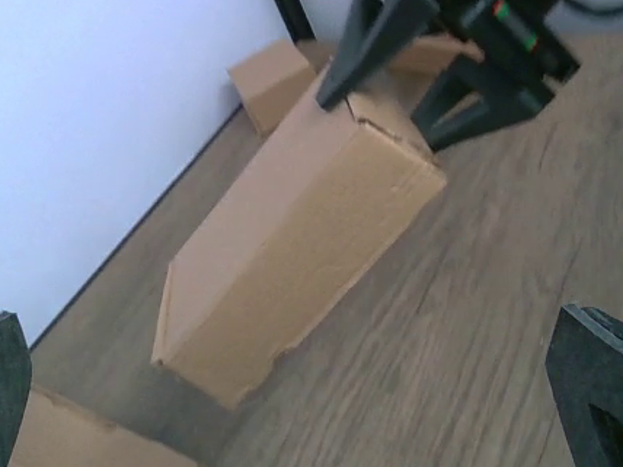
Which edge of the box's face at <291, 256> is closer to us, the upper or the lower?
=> upper
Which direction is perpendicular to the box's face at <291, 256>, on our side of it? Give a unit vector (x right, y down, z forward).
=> (0.02, 0.45, -0.89)
